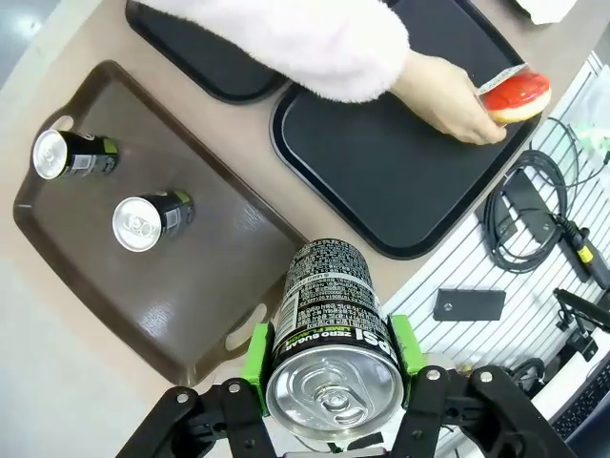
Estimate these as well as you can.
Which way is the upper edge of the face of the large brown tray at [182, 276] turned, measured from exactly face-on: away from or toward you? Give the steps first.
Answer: Normal (right, down, forward): x=0.02, y=0.18, z=-0.98
Result: Toward me
